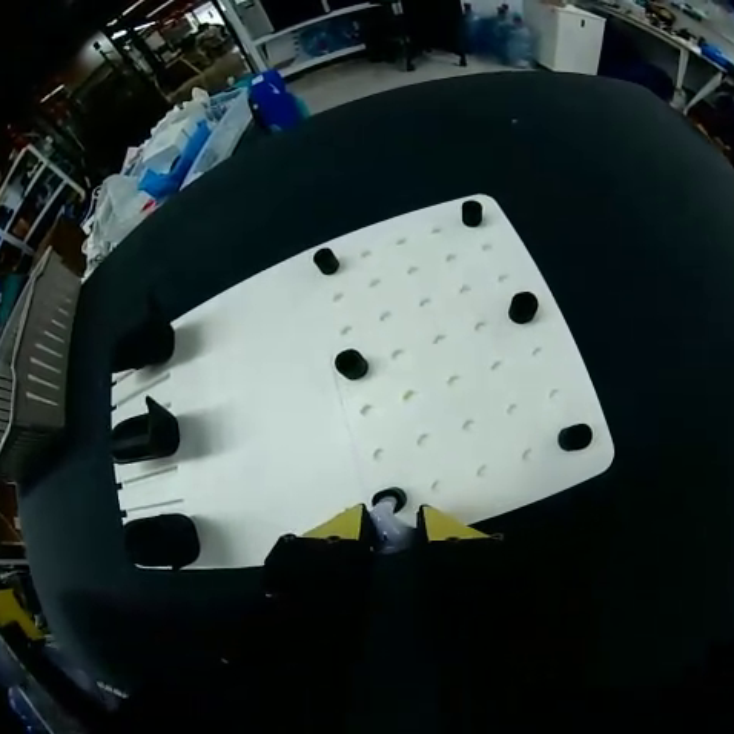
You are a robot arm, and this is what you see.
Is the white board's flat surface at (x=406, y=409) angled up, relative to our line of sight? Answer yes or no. Yes.
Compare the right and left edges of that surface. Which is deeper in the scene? The left edge.
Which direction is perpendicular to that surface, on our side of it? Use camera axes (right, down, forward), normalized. [-0.26, -0.27, -0.93]
